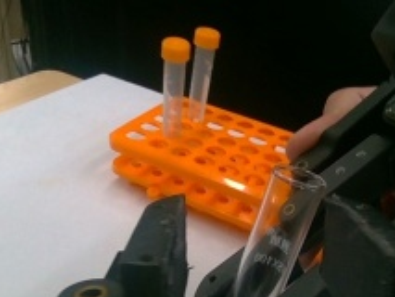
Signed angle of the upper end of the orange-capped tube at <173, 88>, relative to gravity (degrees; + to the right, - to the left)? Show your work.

Ends: upper <176, 37>; lower <171, 136>
Axis, lower to upper (right, down, forward): x=0.09, y=-0.79, z=-0.61
Up: x=0.13, y=-0.87, z=-0.48
Result: -2

